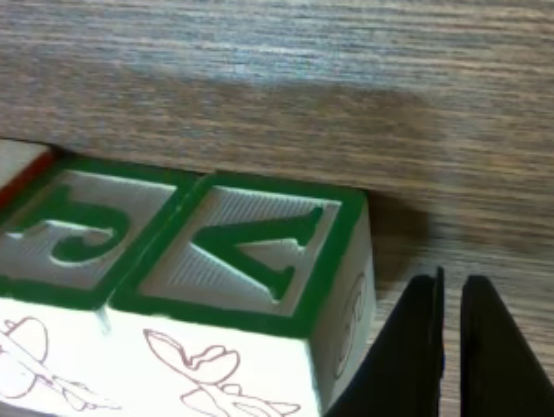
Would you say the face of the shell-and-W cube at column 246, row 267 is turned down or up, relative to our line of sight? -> up
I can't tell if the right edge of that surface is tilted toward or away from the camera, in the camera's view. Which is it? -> toward the camera
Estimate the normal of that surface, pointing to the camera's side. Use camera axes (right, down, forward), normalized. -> [-0.15, -0.69, -0.71]
